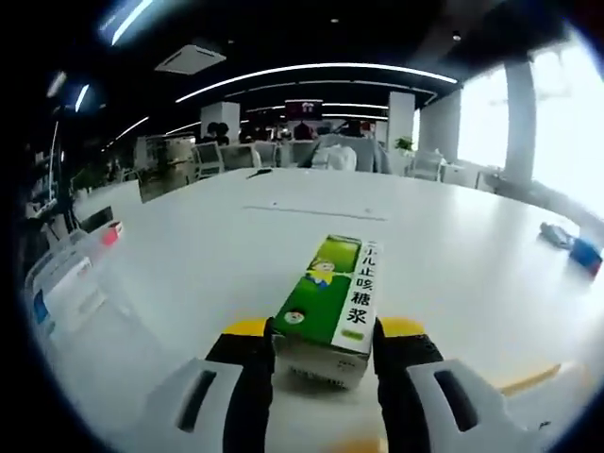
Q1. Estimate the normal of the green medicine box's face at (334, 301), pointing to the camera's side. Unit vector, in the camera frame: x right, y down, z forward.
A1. (0.01, -0.91, -0.41)

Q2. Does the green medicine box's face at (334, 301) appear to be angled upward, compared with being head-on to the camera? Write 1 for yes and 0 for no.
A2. 1

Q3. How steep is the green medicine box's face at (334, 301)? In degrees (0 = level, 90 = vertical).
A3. 2°

